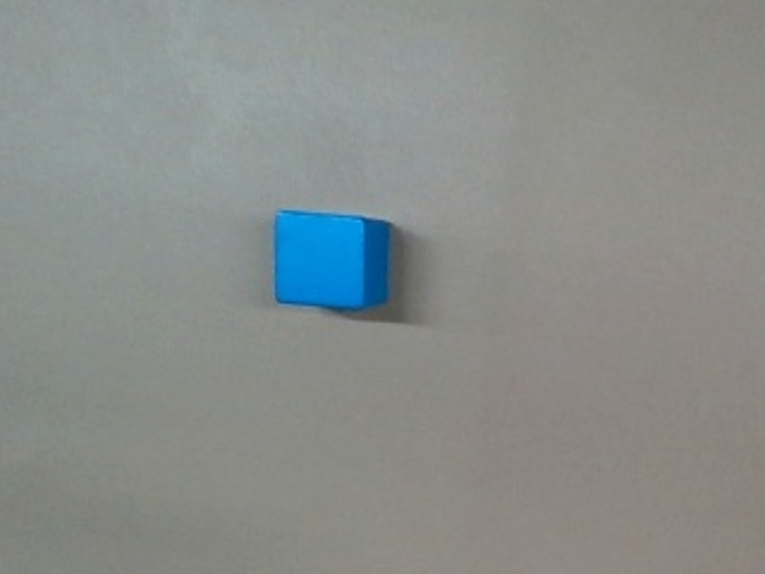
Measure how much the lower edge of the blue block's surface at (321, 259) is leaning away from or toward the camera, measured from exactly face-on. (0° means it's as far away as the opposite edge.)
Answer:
0 degrees.
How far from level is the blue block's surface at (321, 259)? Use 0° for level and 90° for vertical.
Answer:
3 degrees.
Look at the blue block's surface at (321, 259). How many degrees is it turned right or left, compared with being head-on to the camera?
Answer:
16 degrees left.
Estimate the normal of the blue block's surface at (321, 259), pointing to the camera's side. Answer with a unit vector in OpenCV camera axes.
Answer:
[-0.23, 0.03, -0.97]
